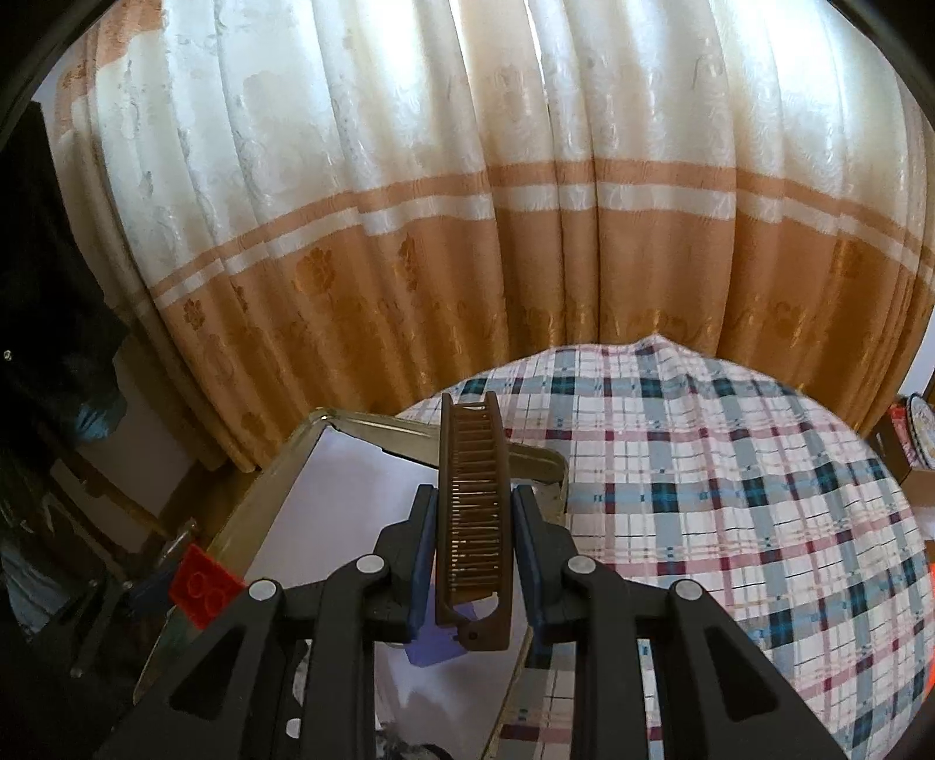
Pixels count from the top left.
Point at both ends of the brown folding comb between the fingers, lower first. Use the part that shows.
(471, 650) and (474, 392)

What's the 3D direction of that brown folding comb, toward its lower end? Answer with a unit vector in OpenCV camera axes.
x=-0.02, y=0.72, z=-0.70

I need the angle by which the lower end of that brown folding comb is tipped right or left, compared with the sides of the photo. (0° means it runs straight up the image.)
Left by 1°

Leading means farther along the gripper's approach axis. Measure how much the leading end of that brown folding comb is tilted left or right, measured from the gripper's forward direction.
Right by 1°

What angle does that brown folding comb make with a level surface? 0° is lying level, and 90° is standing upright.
4°

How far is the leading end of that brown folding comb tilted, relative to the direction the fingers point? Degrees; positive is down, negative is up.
-35

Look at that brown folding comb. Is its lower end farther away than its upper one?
No

